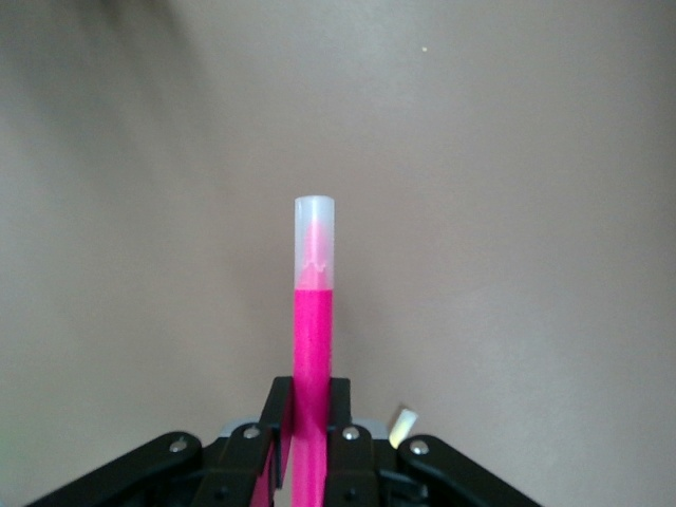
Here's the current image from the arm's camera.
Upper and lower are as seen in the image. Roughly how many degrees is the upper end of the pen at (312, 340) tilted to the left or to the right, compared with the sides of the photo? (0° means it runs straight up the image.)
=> 1° to the right.
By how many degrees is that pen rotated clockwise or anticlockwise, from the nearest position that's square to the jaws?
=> 1° clockwise.
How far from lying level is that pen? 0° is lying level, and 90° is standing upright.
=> 19°.
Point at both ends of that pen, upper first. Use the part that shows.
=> (314, 195) and (310, 506)
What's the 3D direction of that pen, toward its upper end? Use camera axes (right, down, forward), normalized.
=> (0.01, -0.99, 0.11)
